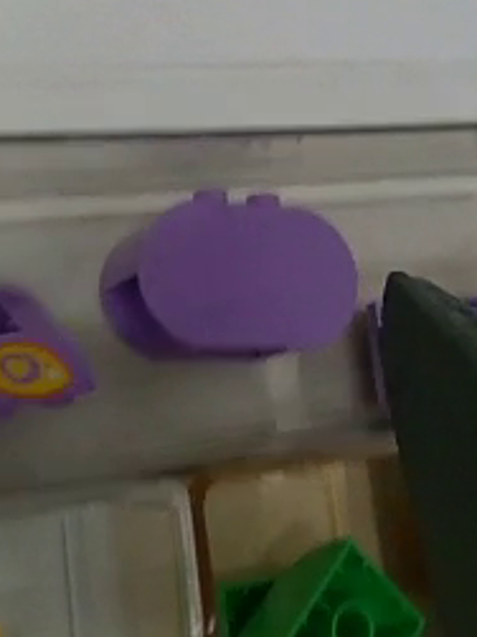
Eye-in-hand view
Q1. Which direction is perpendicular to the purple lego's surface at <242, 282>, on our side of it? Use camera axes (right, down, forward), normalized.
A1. x=0.38, y=-0.17, z=-0.91

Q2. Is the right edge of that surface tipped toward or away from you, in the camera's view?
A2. Away.

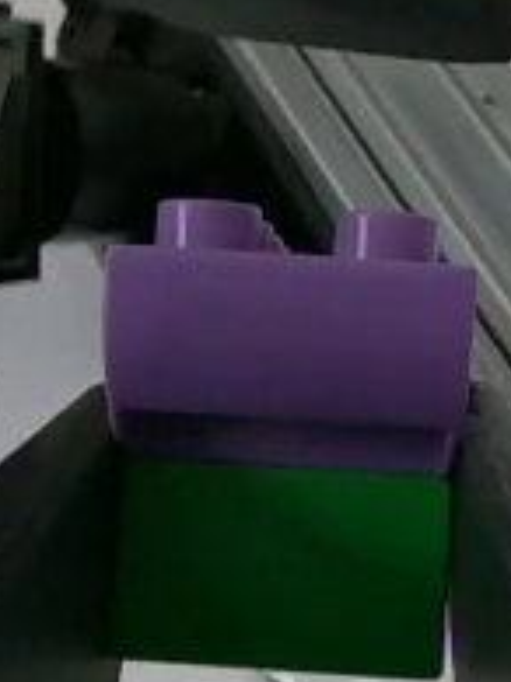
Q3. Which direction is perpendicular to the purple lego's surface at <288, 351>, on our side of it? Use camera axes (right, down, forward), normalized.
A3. x=-0.09, y=0.24, z=-0.97

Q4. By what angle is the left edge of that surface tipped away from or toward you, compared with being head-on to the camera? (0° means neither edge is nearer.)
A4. 4 degrees away.

